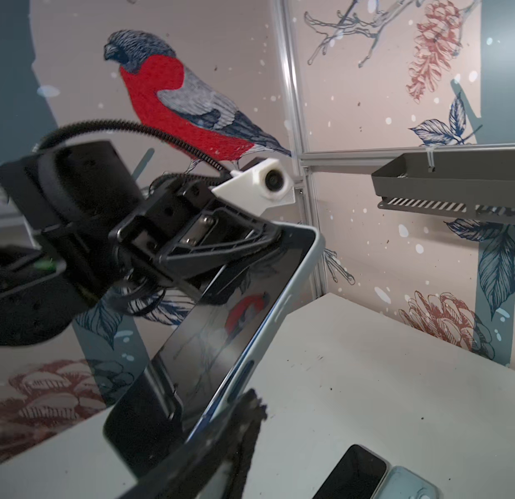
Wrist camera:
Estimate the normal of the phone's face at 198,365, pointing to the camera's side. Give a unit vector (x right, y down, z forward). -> (-0.65, -0.58, -0.49)
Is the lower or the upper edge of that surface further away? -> upper
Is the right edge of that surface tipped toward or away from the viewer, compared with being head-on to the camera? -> toward
